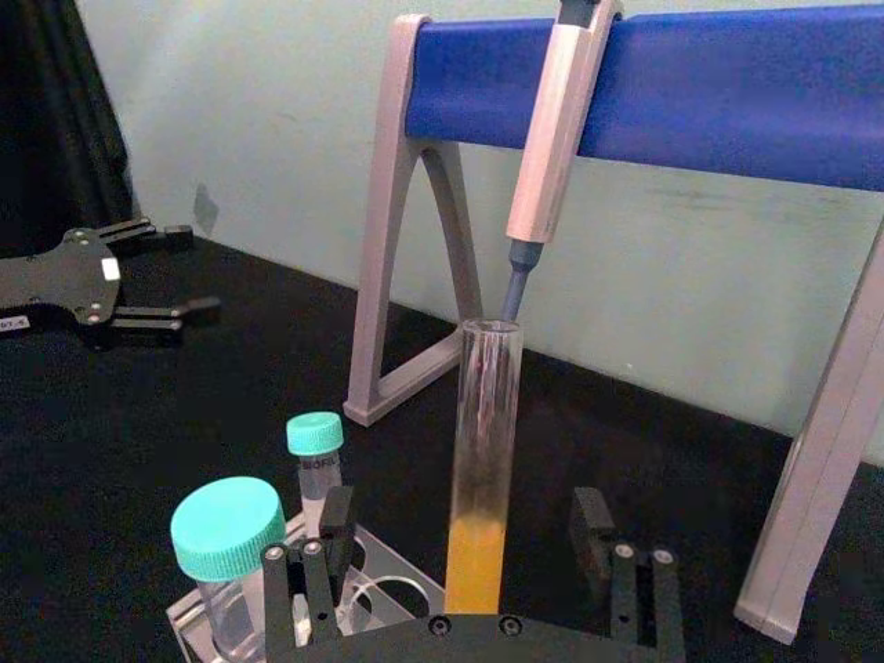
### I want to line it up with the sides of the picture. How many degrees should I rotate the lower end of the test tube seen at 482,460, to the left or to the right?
Turn it 6° to the right.

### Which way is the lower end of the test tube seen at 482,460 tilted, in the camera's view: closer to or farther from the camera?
Farther from the camera.

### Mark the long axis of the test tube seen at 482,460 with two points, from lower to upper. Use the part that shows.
466,615 and 497,321

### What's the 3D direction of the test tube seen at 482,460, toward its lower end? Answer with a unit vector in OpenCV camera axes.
[-0.08, 0.96, 0.27]

